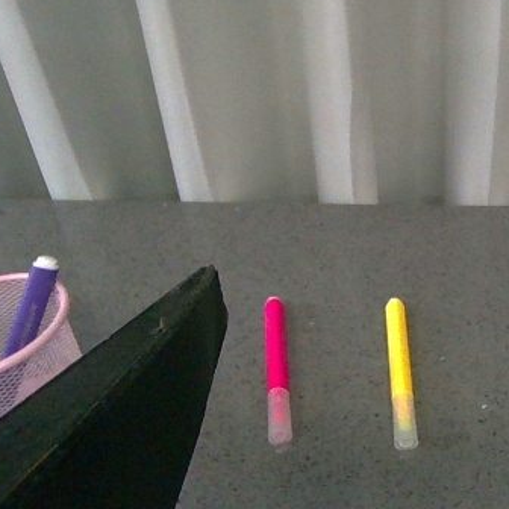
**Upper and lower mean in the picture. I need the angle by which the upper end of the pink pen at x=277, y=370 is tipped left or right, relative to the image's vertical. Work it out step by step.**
Ends: upper x=273, y=297; lower x=281, y=447
Result: 3 deg left

